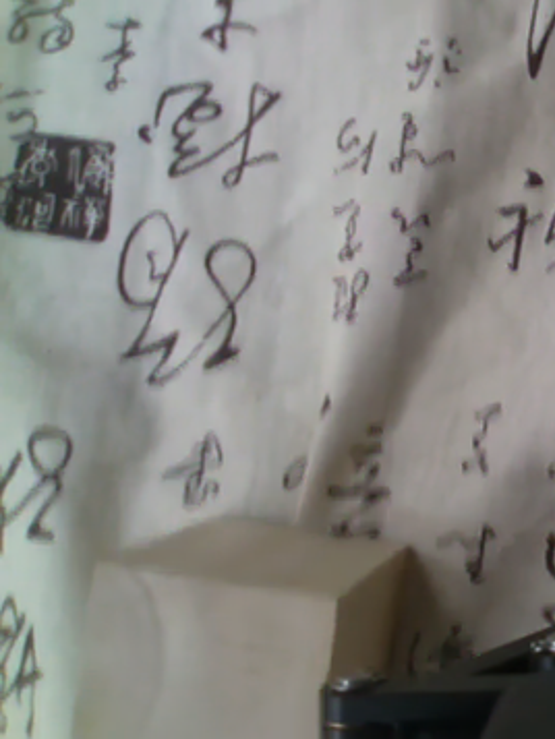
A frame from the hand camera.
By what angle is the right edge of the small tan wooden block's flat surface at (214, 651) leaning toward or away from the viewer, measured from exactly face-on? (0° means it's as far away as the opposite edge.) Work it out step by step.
Normal (right, down, forward): (-0.44, 0.00, -0.90)
Result: toward by 29°

